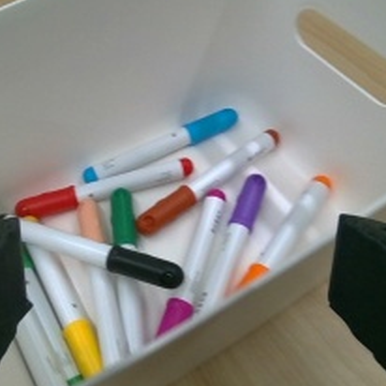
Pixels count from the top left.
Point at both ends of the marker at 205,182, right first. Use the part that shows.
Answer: 277,132 and 138,229
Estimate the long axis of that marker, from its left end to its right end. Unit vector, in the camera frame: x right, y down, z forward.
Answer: [0.75, -0.53, 0.41]
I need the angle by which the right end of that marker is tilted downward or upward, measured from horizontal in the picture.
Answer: 35° up
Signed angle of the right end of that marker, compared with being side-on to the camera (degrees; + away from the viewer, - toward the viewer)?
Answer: 27
